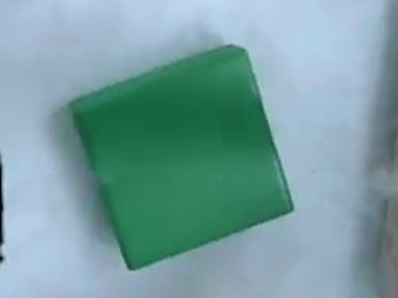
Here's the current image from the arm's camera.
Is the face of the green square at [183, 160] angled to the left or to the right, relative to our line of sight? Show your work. Normal (right, down, forward): x=0.29, y=0.27, z=-0.92
Result: right
